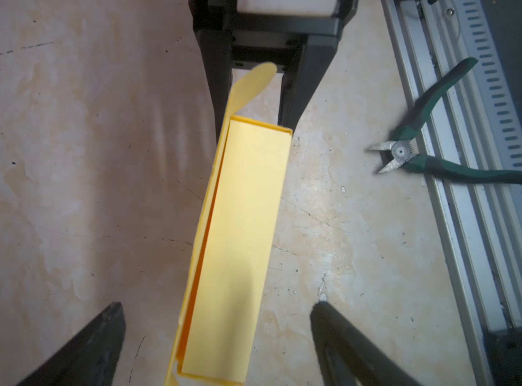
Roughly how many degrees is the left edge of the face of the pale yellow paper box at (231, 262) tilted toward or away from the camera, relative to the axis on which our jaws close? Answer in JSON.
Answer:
{"direction": "toward", "degrees": 2}
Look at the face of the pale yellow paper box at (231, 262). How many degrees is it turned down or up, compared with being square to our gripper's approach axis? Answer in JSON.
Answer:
{"direction": "up", "degrees": 26}
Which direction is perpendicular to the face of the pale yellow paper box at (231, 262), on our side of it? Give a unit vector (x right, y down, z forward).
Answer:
[0.23, 0.01, -0.97]
